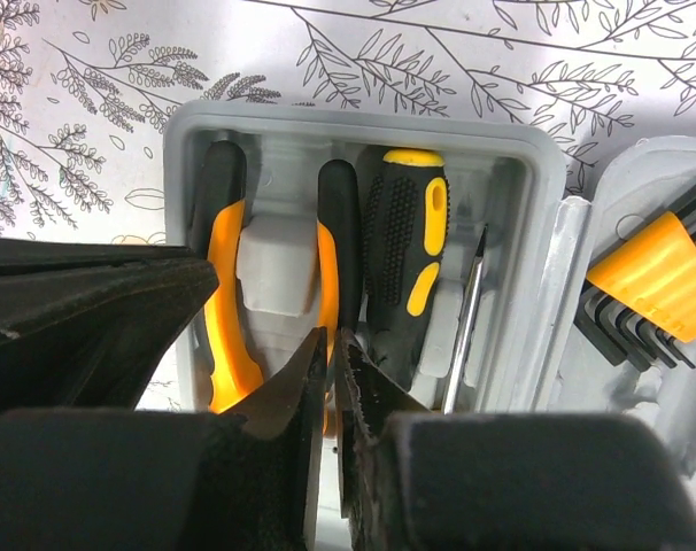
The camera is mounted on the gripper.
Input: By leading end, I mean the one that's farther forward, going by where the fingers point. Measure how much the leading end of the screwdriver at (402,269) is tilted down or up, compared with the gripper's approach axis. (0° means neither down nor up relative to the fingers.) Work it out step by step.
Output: Ends: upper (415,149); lower (389,387)
Axis, lower to upper (right, down, forward): (0.05, -0.91, -0.40)
Fingers: (-0.02, -0.76, 0.65)
Result: 64 degrees up
